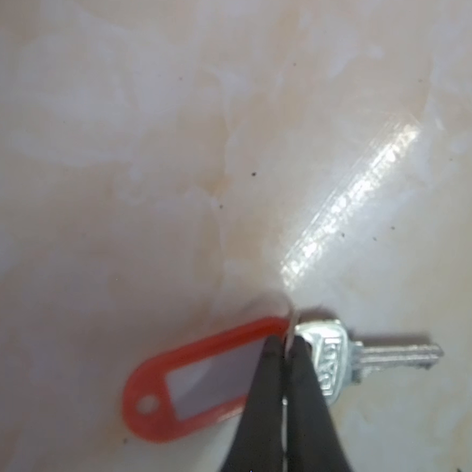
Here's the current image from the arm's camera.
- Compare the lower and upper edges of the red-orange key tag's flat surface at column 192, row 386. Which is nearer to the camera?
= upper
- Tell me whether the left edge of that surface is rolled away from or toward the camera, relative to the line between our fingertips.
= toward
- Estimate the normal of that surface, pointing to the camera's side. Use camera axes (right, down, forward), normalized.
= [0.14, 0.33, -0.93]
